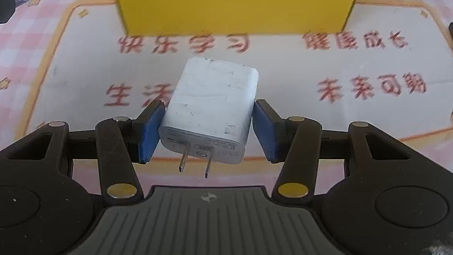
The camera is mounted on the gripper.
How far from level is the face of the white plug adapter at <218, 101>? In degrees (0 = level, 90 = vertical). 5 deg.
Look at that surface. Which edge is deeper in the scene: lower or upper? The upper edge.
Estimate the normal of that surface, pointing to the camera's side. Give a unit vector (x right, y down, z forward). [0.03, -0.49, -0.87]
